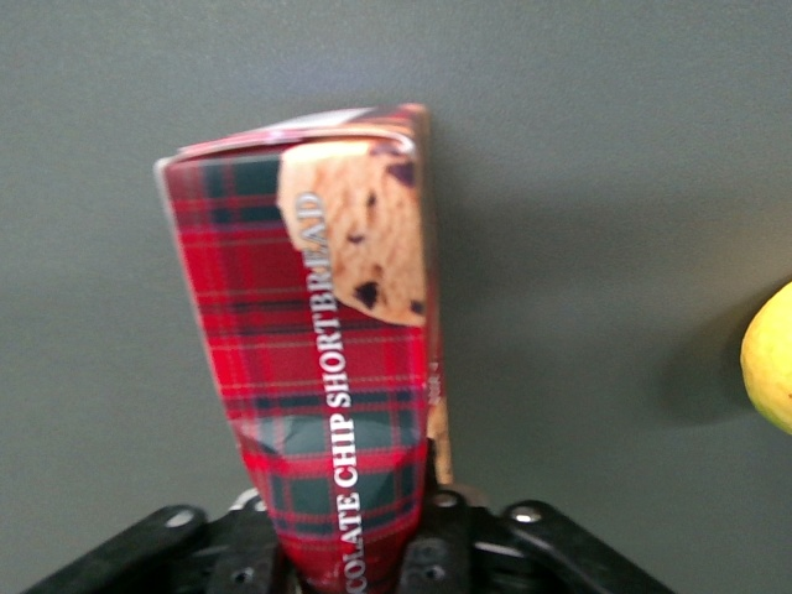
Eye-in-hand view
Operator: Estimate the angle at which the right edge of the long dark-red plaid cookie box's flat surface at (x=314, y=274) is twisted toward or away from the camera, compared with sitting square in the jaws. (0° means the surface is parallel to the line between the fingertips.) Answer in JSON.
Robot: {"direction": "toward", "degrees": 1}
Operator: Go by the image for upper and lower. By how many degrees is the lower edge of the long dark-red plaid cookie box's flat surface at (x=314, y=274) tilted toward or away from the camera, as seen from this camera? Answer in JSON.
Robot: {"direction": "away", "degrees": 20}
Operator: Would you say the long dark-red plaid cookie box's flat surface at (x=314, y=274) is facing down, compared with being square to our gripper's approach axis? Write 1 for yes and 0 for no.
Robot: 1
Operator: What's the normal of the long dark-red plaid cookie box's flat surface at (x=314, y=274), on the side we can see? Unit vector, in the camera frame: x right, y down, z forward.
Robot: [-0.02, 0.37, -0.93]
